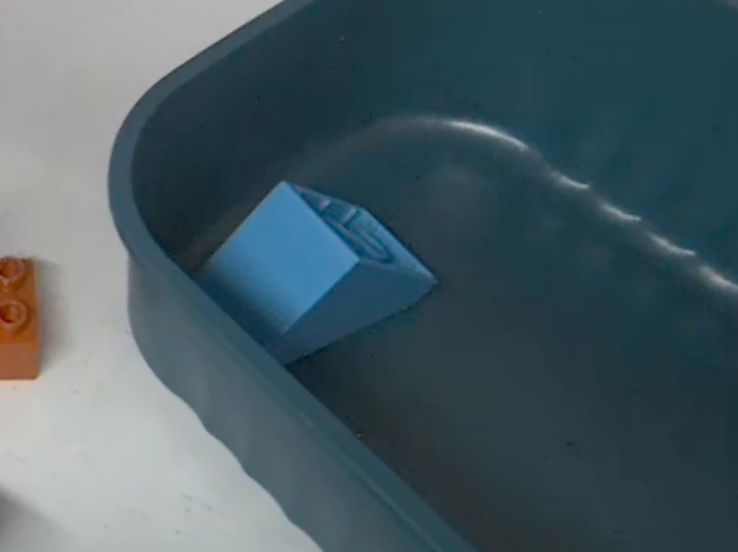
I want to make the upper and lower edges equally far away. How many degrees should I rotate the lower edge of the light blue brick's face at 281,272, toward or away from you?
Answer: turn it 7° away from me
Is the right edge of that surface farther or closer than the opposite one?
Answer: closer
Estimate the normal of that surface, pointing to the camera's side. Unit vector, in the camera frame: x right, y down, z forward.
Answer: x=-0.36, y=-0.10, z=-0.93
